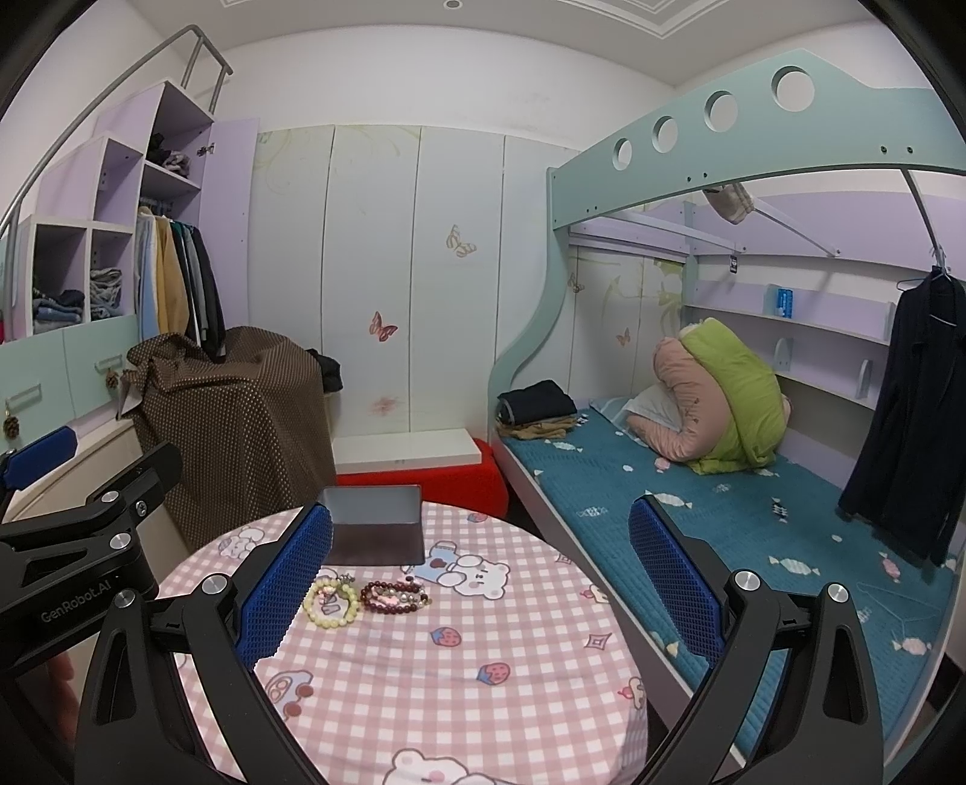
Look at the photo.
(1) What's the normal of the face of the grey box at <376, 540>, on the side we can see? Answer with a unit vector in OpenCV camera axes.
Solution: x=0.17, y=0.25, z=-0.95
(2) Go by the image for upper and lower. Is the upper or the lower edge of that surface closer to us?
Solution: The upper edge
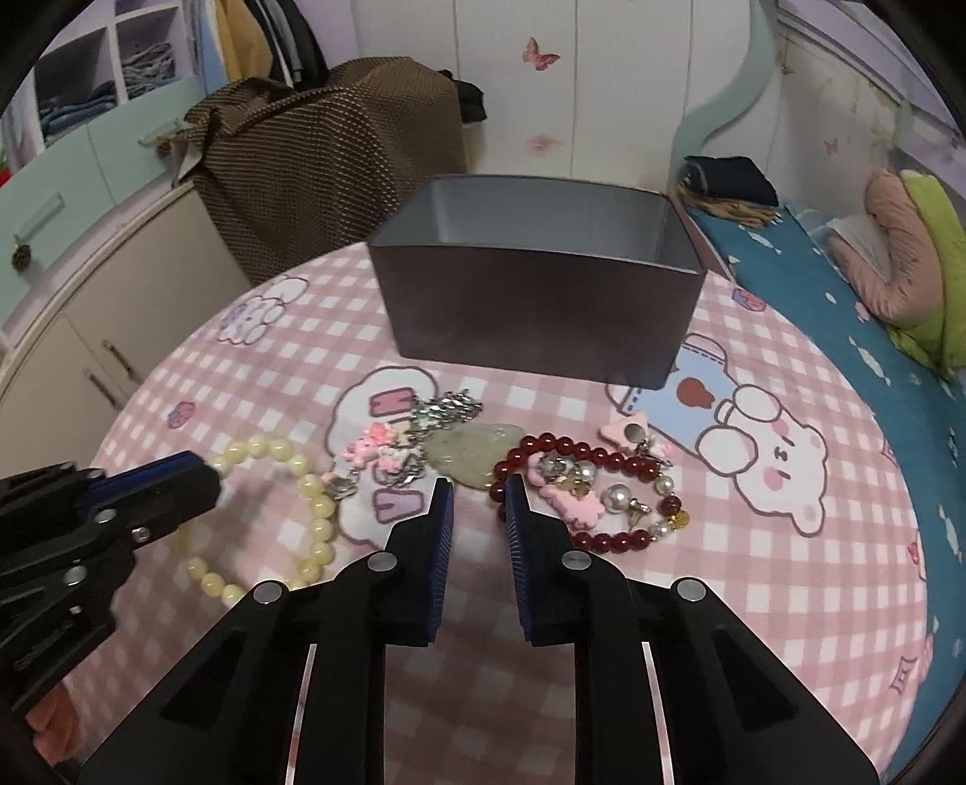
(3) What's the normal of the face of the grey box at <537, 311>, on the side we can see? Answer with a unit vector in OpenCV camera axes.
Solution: x=-0.22, y=0.76, z=-0.61
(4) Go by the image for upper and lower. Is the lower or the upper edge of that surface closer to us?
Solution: The upper edge
